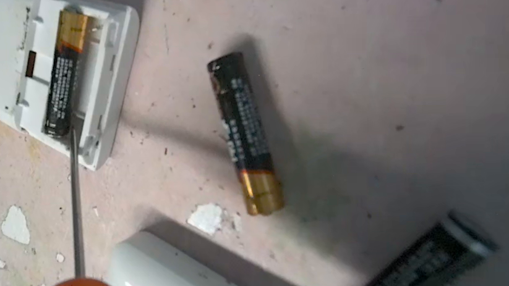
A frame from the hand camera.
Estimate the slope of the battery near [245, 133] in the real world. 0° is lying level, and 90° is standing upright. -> 0 deg
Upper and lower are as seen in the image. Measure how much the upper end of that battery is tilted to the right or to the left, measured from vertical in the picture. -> 16 deg to the left
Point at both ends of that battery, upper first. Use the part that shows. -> [223, 55] and [269, 214]
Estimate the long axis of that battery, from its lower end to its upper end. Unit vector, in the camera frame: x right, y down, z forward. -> [-0.27, -0.96, -0.01]
